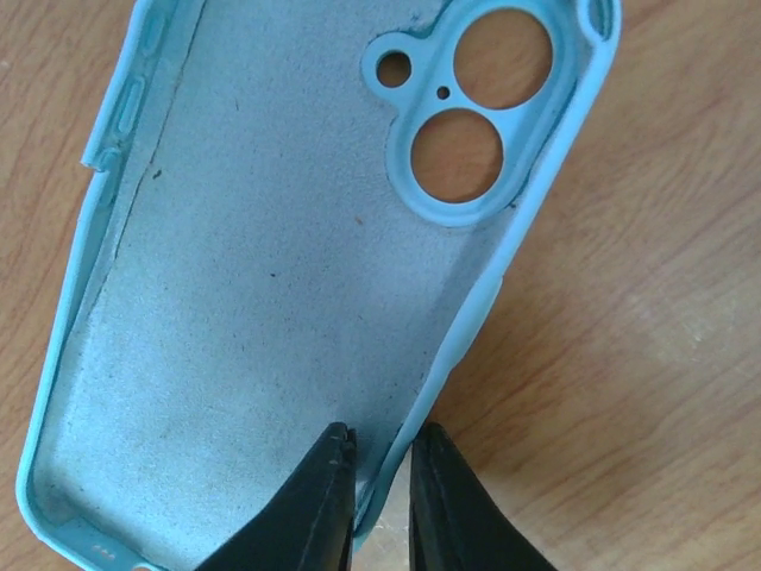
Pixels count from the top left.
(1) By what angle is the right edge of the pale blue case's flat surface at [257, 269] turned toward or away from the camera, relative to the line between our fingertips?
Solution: toward by 9 degrees
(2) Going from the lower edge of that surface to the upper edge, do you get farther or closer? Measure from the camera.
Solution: closer
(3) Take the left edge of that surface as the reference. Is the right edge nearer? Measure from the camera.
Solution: yes
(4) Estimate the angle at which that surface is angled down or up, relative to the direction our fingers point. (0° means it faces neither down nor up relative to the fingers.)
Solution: up by 17 degrees
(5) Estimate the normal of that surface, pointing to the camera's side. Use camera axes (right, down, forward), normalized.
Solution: x=-0.18, y=0.18, z=-0.97
